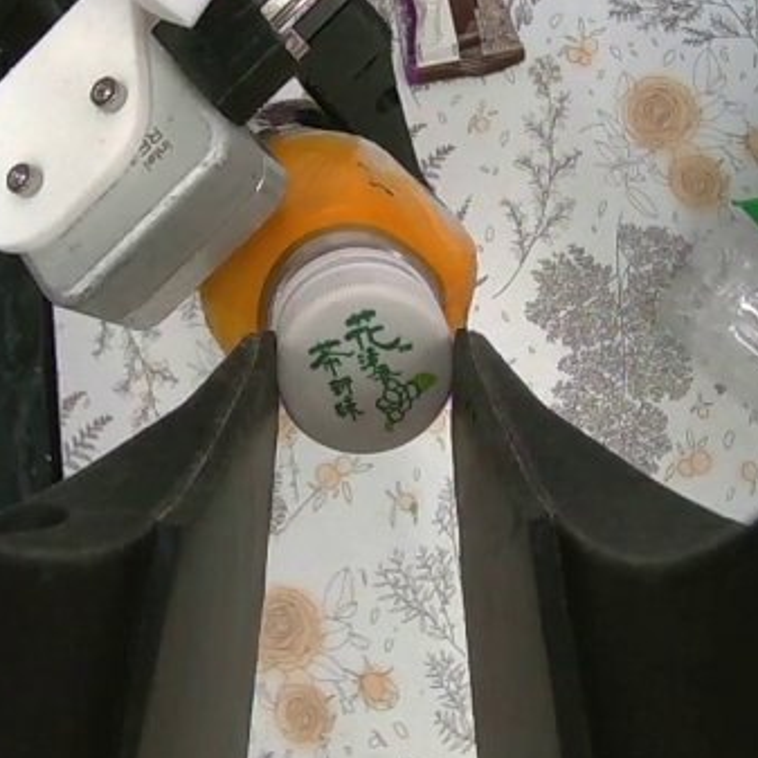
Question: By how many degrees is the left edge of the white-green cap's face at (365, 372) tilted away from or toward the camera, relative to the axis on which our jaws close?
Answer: 8 degrees toward the camera

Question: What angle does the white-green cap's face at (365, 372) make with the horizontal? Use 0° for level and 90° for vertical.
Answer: 32 degrees

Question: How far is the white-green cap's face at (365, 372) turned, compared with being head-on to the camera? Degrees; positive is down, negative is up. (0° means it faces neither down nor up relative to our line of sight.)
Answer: 29

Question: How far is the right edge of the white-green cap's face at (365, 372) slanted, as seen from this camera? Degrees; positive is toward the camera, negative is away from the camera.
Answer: -8

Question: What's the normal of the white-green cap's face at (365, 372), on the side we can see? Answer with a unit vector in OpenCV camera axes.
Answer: [0.14, 0.49, -0.86]

